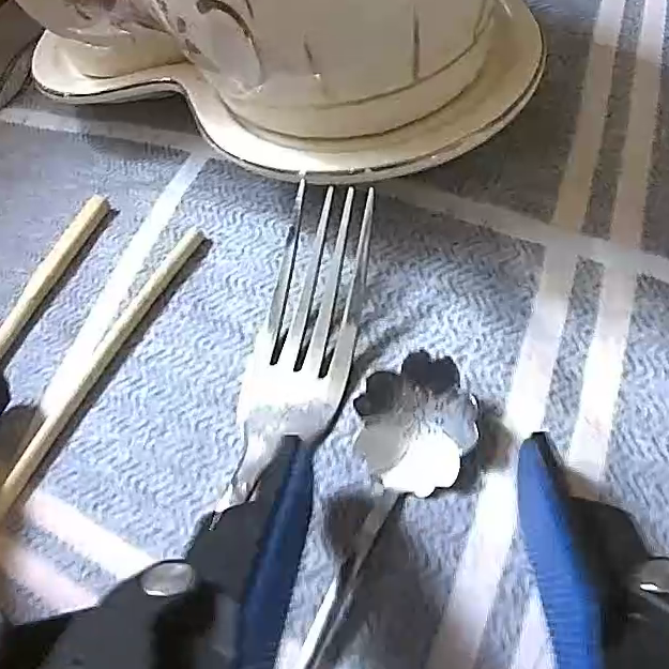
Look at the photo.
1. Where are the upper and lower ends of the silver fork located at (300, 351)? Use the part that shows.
(367, 186) and (236, 517)
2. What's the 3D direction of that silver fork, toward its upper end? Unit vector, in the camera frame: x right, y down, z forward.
[0.34, -0.88, 0.33]
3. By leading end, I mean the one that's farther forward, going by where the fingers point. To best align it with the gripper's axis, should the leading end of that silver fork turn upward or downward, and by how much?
turn it down by 49 degrees
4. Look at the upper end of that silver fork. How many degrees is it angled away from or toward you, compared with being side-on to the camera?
away by 18 degrees
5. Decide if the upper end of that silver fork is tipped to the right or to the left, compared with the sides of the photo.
right
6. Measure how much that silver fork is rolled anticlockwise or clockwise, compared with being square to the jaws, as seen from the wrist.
clockwise by 22 degrees
